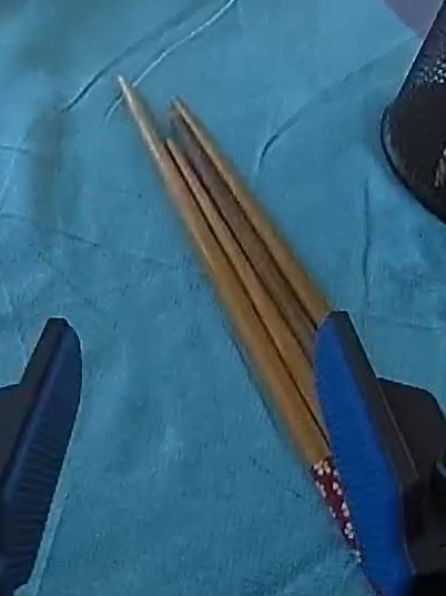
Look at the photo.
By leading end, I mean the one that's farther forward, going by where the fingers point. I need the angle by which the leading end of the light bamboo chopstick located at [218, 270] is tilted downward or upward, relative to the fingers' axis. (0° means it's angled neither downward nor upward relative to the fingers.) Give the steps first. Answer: Ends: upper [121, 76]; lower [317, 461]
Axis, lower to upper (right, down, forward): (-0.41, -0.82, 0.41)
Fingers: (-0.05, -0.45, 0.89)
Result: 35 deg upward
